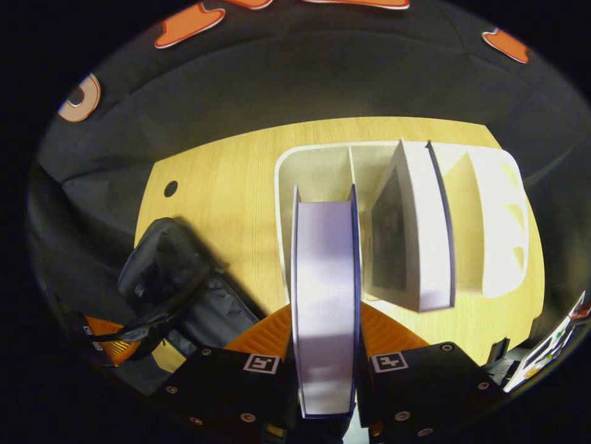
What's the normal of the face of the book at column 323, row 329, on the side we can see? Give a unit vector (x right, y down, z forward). (-0.12, -0.45, -0.88)
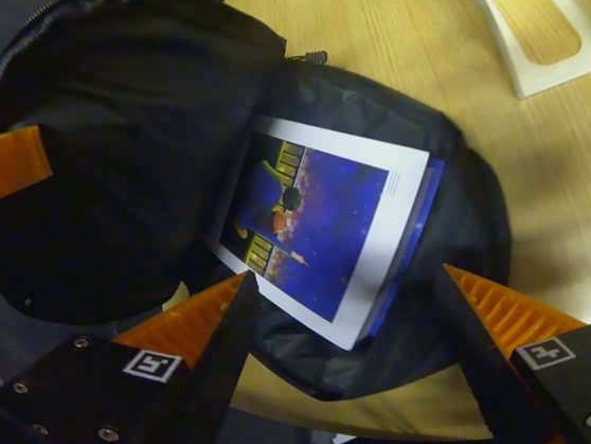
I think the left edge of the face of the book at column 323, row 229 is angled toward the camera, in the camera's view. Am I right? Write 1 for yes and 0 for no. 0
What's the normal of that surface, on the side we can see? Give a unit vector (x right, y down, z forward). (-0.67, 0.02, -0.74)
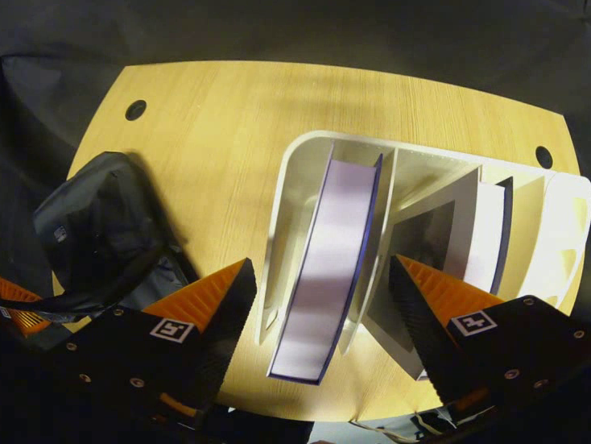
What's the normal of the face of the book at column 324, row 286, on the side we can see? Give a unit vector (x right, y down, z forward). (-0.13, -0.07, -0.99)
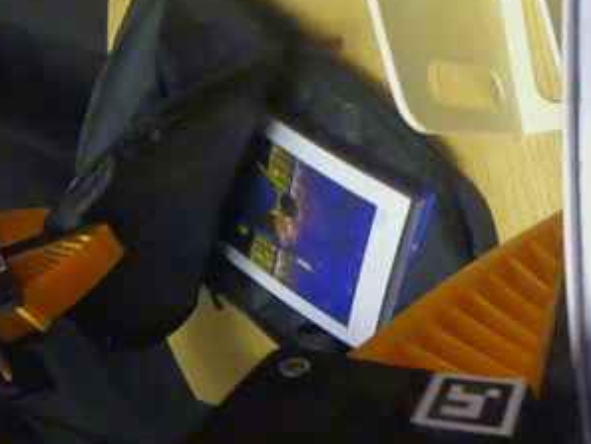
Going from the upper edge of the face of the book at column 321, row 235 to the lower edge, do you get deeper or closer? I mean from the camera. Deeper
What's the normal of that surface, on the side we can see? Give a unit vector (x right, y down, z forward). (-0.70, 0.24, -0.67)
